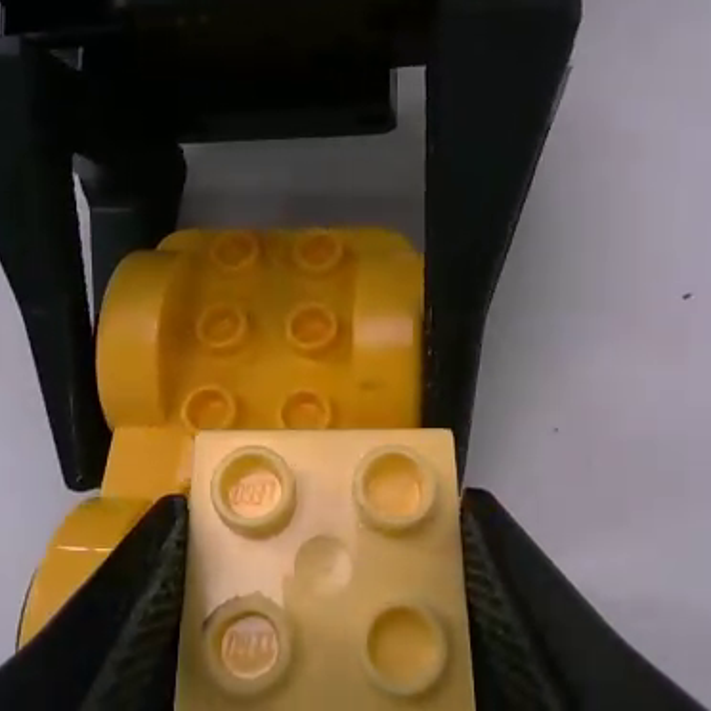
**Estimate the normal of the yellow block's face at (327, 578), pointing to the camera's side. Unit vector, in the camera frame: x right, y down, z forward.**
(0.00, -0.42, -0.91)

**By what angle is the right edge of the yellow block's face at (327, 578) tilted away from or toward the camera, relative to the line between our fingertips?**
Toward the camera by 2 degrees

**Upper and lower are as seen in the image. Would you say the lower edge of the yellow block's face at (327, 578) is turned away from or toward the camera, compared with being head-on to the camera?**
Toward the camera

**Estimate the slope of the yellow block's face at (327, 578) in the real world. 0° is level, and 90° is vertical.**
6 degrees

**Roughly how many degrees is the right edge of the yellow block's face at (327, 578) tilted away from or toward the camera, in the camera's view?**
Toward the camera by 2 degrees

